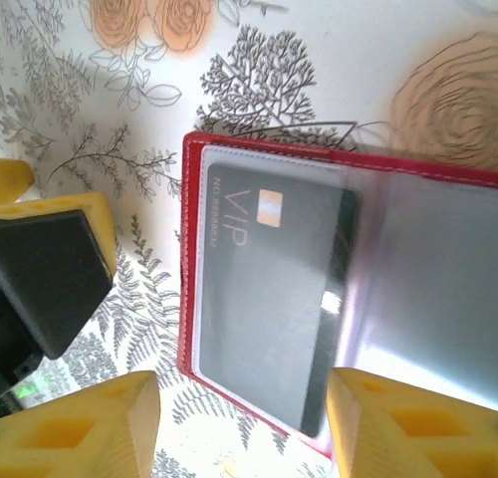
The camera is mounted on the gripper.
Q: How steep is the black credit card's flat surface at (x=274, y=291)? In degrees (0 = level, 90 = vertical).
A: 2 degrees
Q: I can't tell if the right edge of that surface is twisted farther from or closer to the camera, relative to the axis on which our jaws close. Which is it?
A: Closer
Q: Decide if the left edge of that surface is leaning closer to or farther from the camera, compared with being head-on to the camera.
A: Farther
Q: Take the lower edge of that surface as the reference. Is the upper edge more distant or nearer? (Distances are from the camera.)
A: Nearer
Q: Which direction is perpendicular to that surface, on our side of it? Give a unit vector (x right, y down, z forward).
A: (-0.60, 0.22, -0.76)
